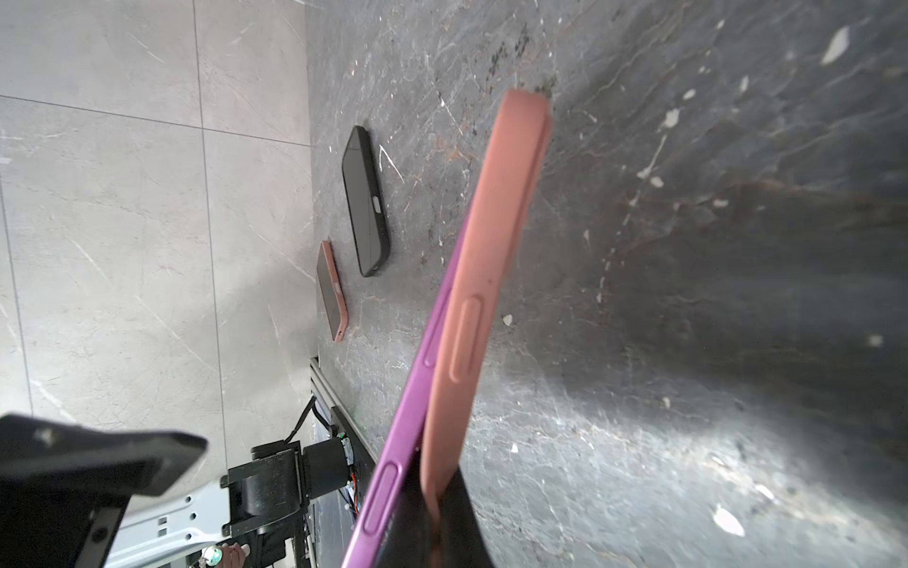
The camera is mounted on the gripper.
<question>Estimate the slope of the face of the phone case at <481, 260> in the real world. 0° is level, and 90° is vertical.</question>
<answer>58 deg.</answer>
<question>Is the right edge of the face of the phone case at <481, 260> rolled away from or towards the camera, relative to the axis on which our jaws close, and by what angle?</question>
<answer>1 deg towards.</answer>
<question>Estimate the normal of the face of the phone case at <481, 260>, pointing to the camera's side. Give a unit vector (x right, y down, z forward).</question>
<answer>(0.05, 0.02, -1.00)</answer>
